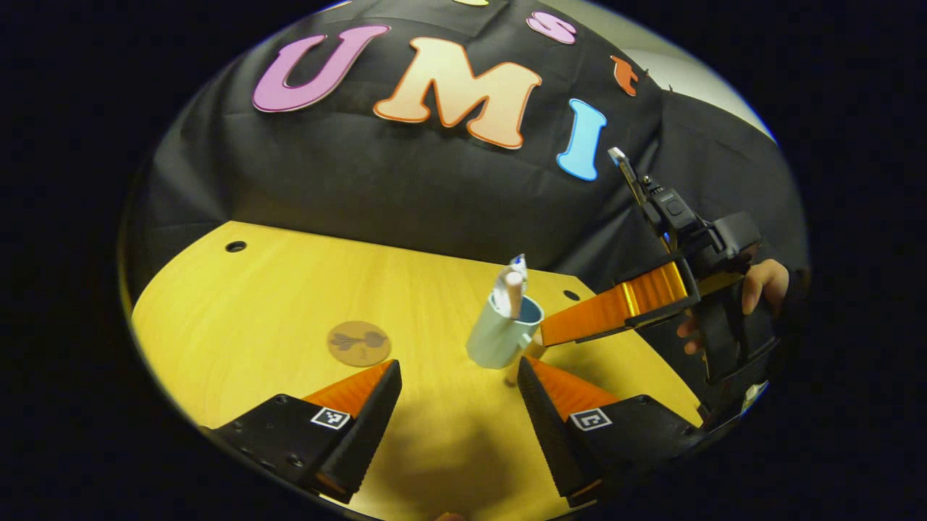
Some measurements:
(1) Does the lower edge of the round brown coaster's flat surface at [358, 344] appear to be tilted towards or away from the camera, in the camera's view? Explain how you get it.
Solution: Normal (right, down, forward): x=0.36, y=-0.85, z=-0.39
Result: Towards the camera
